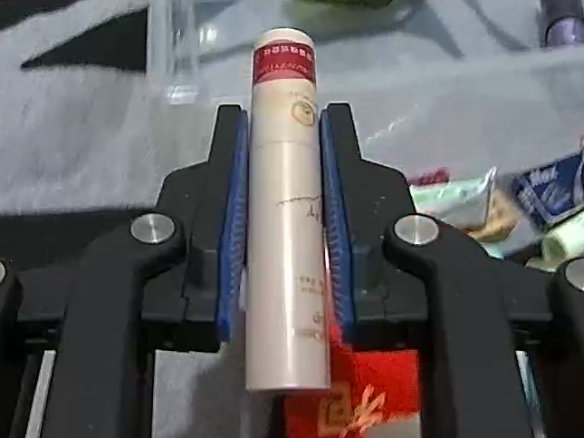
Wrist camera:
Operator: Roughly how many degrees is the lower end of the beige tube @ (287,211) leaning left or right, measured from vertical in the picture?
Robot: Right by 1°
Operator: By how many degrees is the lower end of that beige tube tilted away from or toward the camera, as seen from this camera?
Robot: Toward by 28°
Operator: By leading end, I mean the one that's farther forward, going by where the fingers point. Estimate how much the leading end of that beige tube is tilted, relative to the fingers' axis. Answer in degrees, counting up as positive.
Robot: 26
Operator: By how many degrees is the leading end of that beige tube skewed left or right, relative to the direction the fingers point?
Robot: Left by 1°
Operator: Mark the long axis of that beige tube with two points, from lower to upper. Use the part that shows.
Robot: (292,391) and (283,28)
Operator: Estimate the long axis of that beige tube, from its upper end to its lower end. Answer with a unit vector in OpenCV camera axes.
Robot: (0.03, 0.91, -0.41)
